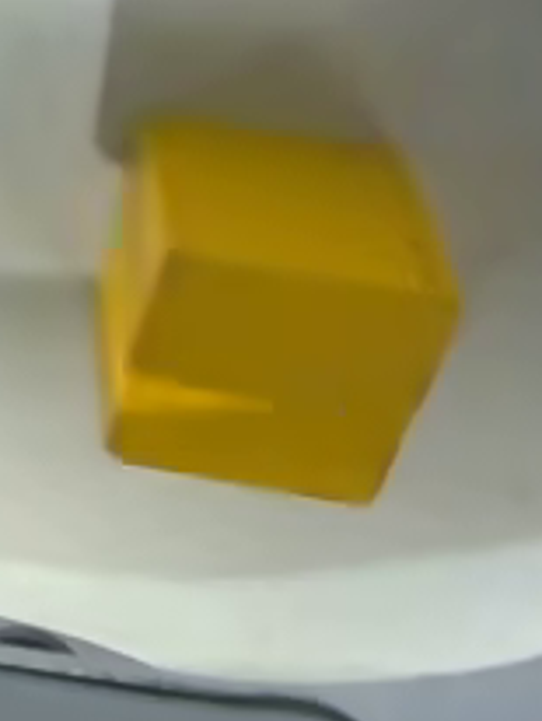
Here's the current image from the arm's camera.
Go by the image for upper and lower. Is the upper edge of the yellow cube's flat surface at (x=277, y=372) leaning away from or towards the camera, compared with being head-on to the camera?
towards
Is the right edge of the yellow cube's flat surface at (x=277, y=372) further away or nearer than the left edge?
further away
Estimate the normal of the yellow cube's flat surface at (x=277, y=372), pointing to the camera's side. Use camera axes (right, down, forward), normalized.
[0.12, 0.60, -0.79]
